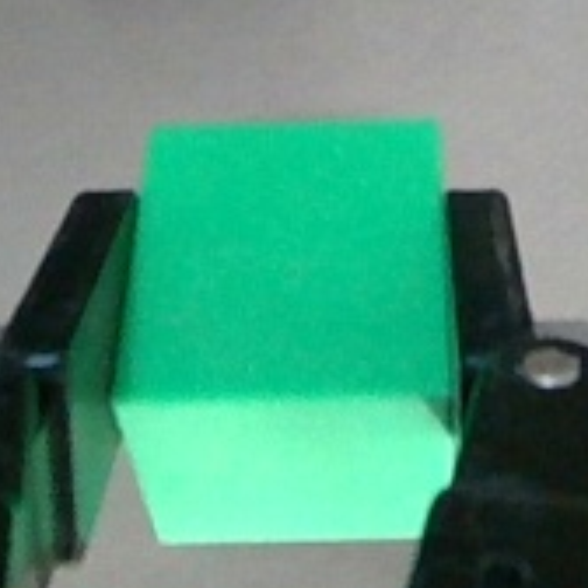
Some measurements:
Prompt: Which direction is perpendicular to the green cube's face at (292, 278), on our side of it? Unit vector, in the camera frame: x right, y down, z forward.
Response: x=-0.10, y=-0.57, z=-0.82

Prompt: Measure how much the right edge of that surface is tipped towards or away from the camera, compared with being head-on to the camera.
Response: Towards by 7°.

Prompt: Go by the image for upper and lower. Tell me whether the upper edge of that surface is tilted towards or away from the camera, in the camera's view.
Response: Away.

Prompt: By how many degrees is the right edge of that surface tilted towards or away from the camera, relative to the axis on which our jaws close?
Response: Towards by 2°.

